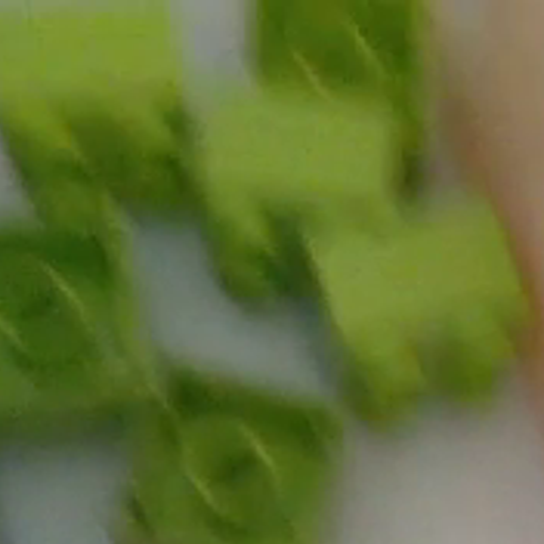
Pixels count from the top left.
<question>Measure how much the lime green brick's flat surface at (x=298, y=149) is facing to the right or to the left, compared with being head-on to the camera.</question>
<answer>1° left</answer>
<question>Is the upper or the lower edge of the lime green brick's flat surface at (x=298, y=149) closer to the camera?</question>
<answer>lower</answer>
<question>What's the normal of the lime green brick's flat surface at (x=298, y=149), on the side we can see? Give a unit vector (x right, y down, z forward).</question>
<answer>(-0.04, -0.48, -0.88)</answer>
